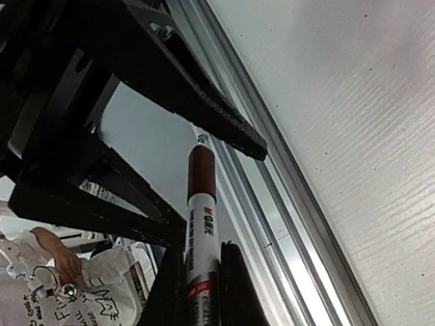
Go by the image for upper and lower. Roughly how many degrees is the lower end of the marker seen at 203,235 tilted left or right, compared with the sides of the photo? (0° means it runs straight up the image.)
0 deg
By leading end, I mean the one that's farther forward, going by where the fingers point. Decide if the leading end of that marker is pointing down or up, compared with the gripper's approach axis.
down
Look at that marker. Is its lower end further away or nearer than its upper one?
nearer
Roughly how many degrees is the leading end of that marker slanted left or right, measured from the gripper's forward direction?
0 deg
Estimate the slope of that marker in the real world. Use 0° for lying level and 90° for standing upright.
29 deg
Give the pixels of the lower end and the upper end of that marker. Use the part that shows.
202,325 and 203,145
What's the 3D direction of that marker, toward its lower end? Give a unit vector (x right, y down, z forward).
x=0.03, y=0.40, z=-0.92
